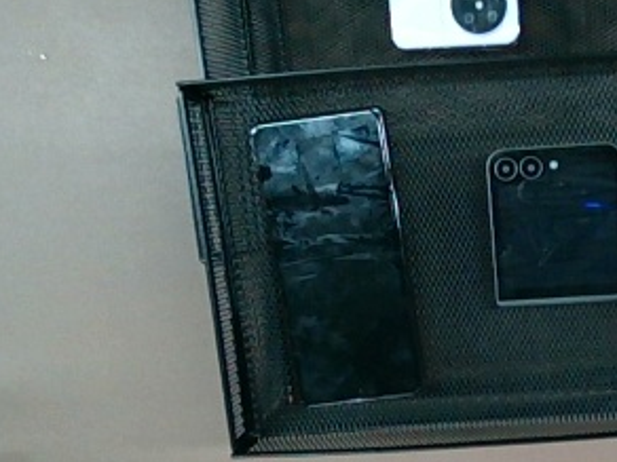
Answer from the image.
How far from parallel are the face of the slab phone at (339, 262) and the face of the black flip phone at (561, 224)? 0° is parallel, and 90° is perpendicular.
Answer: 2°
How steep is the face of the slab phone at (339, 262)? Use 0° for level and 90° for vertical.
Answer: 4°
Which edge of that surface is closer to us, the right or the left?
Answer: right
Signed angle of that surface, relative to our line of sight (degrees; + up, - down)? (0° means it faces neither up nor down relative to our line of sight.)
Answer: -9
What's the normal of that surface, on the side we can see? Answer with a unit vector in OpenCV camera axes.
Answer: [-0.33, 0.11, -0.94]
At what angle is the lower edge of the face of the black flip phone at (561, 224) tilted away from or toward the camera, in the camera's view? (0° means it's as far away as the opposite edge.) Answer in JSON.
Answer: {"direction": "away", "degrees": 3}
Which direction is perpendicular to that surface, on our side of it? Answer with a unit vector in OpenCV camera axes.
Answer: [-0.33, 0.07, -0.94]
